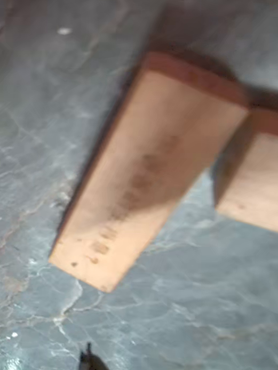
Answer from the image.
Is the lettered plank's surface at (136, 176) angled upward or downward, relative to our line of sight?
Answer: down
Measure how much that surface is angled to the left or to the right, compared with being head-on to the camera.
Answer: left by 6 deg
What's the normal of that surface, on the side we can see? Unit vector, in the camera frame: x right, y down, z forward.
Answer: x=-0.08, y=0.58, z=-0.81
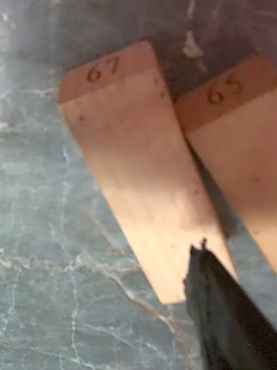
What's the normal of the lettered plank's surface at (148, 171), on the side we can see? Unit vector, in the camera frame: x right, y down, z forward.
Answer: x=0.08, y=0.69, z=-0.72
